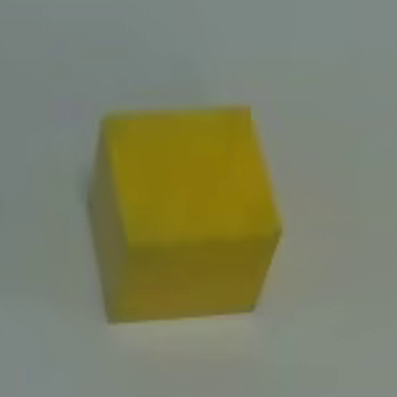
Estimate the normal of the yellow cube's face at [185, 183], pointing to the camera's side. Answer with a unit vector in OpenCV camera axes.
x=0.13, y=-0.58, z=-0.80
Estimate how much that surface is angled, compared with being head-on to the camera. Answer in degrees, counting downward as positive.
-36
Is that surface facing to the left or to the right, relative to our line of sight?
To the right
